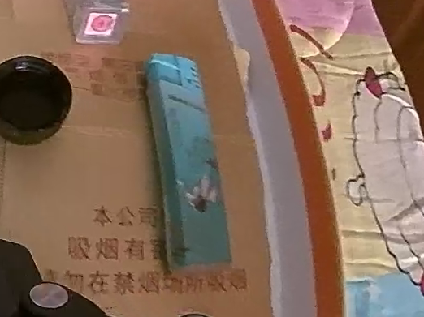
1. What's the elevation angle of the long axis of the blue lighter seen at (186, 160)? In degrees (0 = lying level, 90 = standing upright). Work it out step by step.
Ends: lower (199, 270); upper (164, 52)
Axis, upper to lower (right, down, forward): x=0.20, y=0.91, z=-0.35
Up: x=0.42, y=-0.46, z=-0.78
Result: 3°.
